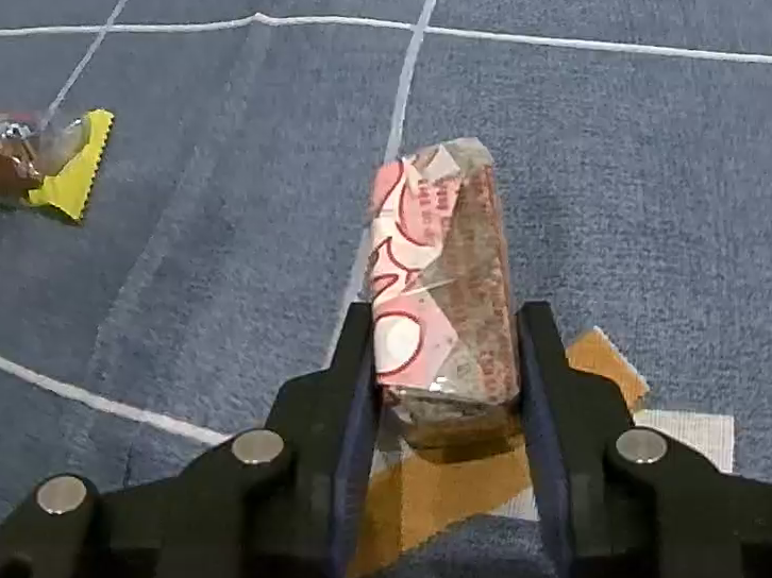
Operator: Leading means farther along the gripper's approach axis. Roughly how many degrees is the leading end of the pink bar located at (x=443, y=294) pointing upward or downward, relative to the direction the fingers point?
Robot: 40° up
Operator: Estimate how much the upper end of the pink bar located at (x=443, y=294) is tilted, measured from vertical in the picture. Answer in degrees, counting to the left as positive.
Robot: 4
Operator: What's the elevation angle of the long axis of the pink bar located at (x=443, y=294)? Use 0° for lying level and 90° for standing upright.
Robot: 6°
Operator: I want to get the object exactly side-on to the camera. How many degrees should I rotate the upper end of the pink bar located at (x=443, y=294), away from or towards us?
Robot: turn it 23° towards us
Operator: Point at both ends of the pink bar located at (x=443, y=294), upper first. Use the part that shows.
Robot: (x=432, y=139) and (x=454, y=448)
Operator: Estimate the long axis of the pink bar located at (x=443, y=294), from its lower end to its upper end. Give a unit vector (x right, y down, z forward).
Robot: (-0.02, -0.92, 0.39)
